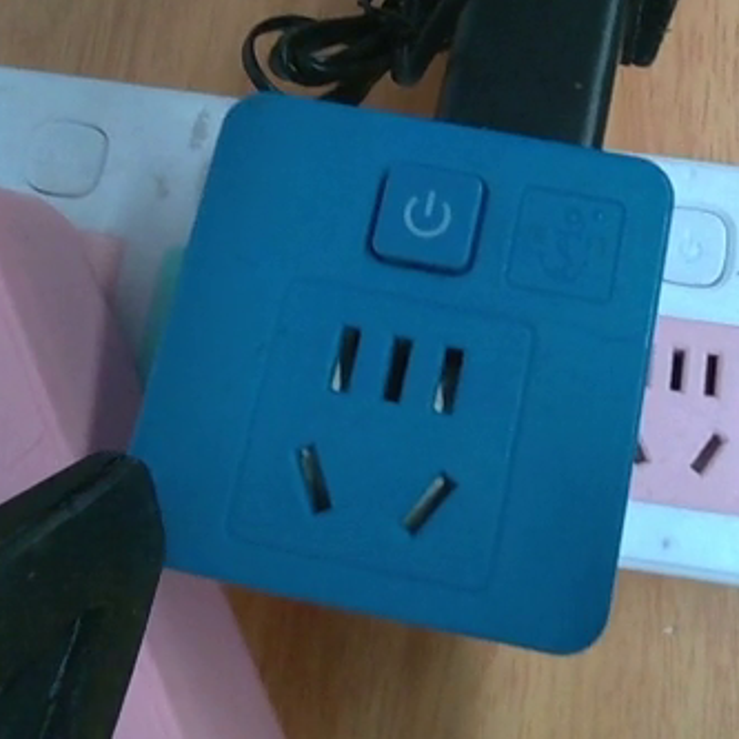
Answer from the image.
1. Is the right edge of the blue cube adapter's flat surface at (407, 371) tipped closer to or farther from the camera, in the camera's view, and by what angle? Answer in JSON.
{"direction": "closer", "degrees": 8}
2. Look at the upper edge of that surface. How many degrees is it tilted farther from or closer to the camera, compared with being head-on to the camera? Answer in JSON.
{"direction": "farther", "degrees": 4}
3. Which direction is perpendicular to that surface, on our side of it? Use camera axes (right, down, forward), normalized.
[-0.18, -0.07, -0.98]
